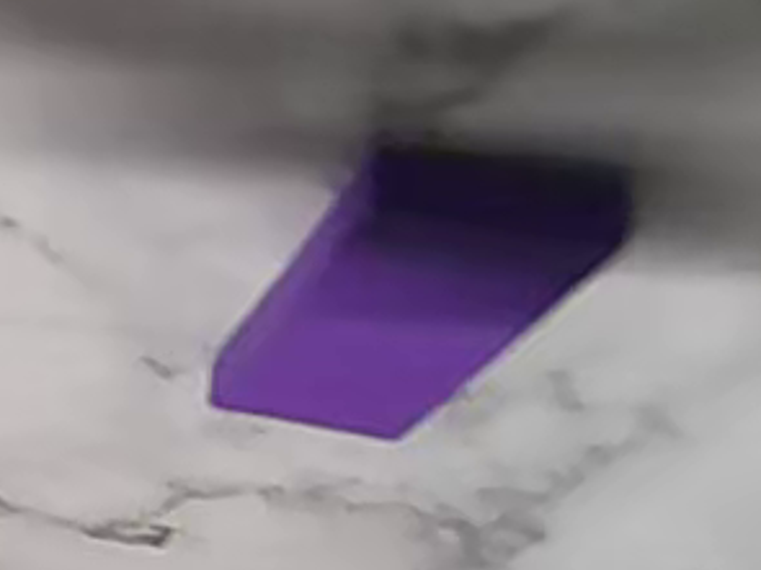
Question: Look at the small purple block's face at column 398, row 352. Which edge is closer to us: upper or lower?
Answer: Upper

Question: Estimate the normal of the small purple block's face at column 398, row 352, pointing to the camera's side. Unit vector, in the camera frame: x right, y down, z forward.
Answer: [-0.09, 0.84, -0.54]

